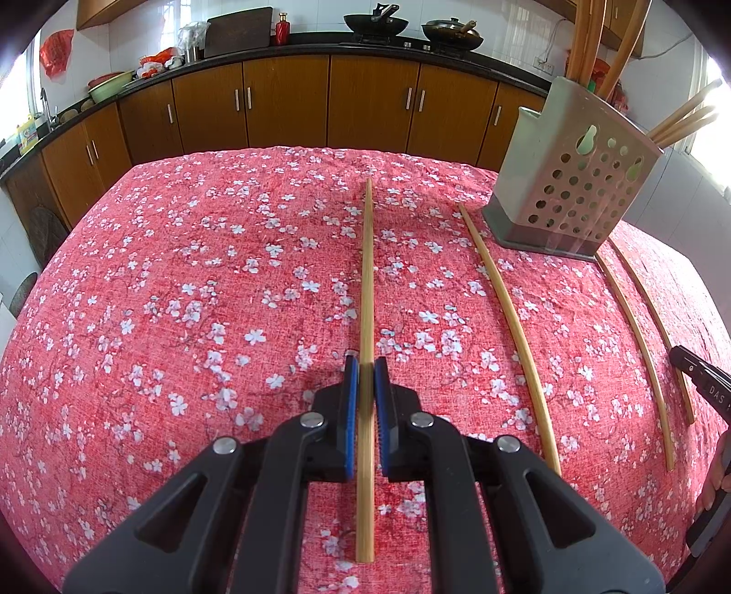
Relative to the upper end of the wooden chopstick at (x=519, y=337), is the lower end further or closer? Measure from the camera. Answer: Closer.
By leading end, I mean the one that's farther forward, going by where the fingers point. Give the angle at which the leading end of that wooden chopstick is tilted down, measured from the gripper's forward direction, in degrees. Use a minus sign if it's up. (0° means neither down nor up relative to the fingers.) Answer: -36
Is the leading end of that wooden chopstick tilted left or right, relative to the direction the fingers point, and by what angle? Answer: 3 degrees left.
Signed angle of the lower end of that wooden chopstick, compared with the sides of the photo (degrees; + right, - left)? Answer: 19
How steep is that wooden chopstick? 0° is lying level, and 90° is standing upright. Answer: 1 degree.
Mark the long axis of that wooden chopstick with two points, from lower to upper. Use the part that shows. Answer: (x=555, y=477) and (x=459, y=204)
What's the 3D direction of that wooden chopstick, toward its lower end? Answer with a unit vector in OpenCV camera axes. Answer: x=0.05, y=0.78, z=-0.63
